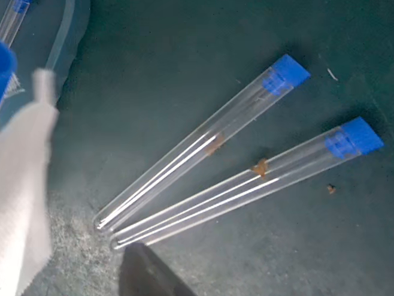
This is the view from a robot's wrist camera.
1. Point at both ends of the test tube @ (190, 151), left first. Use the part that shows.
(95, 228) and (299, 63)
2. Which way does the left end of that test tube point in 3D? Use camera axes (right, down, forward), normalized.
x=-0.74, y=0.65, z=0.19
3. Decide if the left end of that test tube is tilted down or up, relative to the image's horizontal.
down
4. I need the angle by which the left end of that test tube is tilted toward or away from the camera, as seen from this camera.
away from the camera by 12°
